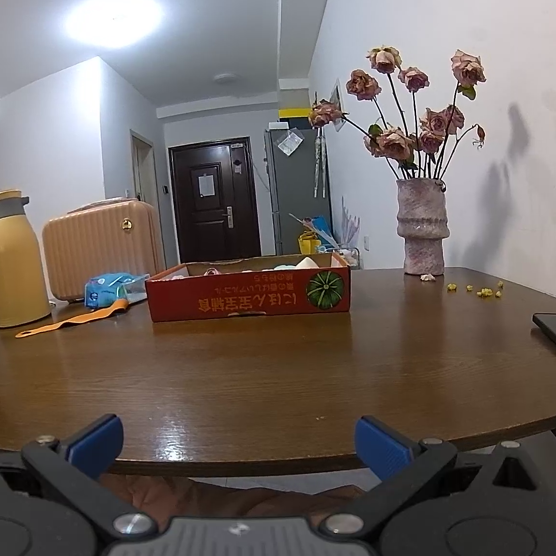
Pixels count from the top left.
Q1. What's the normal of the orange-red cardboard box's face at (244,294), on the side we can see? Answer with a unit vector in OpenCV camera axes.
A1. [-0.04, 0.22, -0.97]

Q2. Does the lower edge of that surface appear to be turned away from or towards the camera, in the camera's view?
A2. away from the camera

